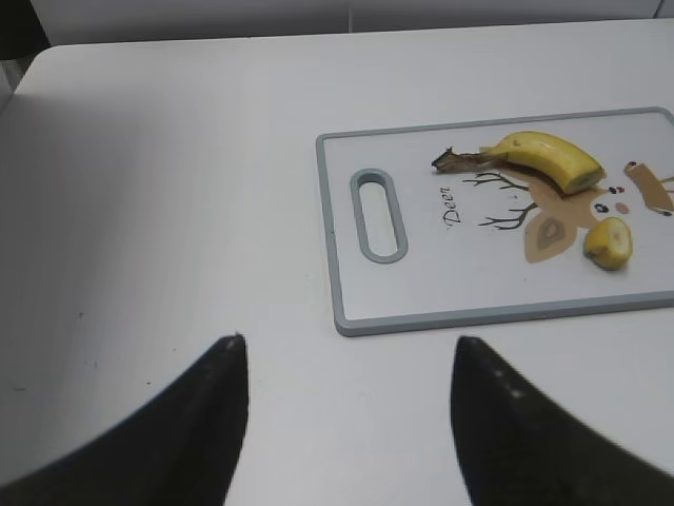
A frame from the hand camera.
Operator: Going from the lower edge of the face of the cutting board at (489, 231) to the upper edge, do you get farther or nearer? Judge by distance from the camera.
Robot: Farther
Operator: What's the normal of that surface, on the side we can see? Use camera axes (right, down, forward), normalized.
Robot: x=-0.02, y=-0.62, z=-0.79
